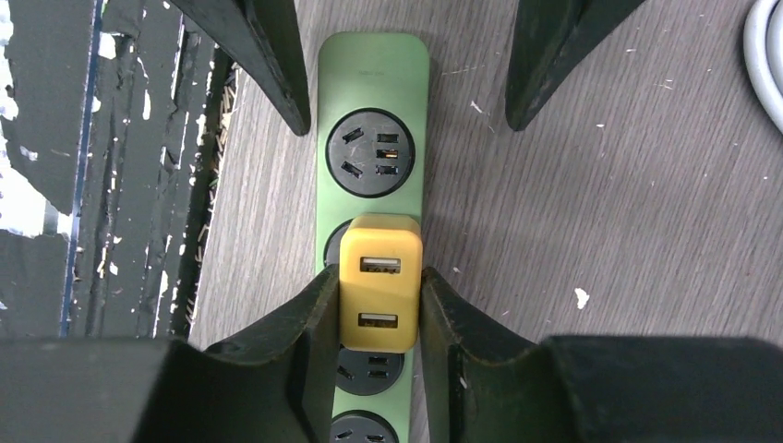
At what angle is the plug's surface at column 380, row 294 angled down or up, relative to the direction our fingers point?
Up by 45 degrees

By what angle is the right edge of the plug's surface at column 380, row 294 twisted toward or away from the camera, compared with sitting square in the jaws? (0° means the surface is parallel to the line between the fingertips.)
0 degrees

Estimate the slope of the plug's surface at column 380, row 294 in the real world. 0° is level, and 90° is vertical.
6 degrees

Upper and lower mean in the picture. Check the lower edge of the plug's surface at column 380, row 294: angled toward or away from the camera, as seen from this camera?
Away from the camera

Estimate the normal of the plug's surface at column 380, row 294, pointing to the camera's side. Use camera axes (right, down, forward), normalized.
x=0.01, y=0.07, z=-1.00

